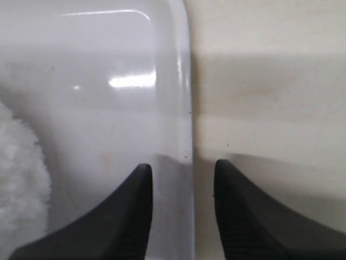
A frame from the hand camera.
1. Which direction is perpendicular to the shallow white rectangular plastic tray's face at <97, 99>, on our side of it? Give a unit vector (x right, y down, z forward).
x=-0.24, y=0.17, z=-0.95
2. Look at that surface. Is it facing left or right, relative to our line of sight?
left
